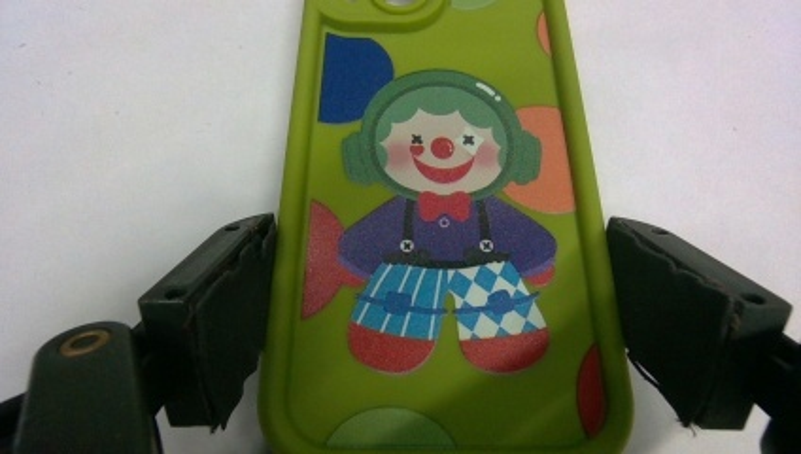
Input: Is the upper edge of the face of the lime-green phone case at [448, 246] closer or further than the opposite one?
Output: further
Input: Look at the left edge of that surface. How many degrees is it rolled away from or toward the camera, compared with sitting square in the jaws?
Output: 1° toward
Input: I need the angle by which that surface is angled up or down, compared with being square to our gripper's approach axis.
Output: 37° up
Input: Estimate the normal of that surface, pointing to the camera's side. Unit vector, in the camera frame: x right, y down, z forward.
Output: x=0.01, y=-0.33, z=-0.94
